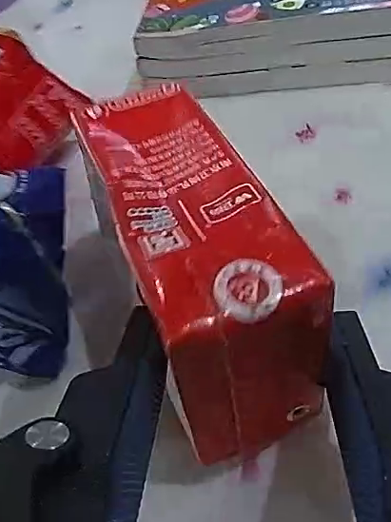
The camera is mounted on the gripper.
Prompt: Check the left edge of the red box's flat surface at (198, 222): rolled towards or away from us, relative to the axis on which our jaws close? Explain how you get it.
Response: Normal (right, down, forward): (-0.23, -0.62, -0.75)
Line between the fingertips: (1.00, 0.01, -0.07)
Result: away from us

